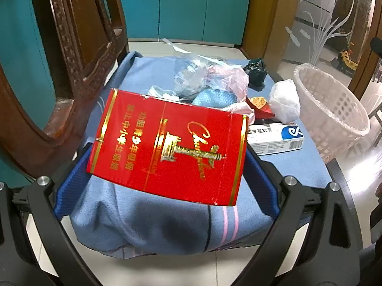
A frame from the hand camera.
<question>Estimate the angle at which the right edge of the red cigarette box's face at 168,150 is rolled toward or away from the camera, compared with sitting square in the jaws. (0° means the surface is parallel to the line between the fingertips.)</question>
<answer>toward the camera by 2 deg</answer>
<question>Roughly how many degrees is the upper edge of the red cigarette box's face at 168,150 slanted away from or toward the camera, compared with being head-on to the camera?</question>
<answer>away from the camera by 3 deg</answer>
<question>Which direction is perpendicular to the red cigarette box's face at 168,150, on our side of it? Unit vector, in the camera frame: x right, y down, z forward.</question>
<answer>[0.11, -0.10, -0.99]</answer>
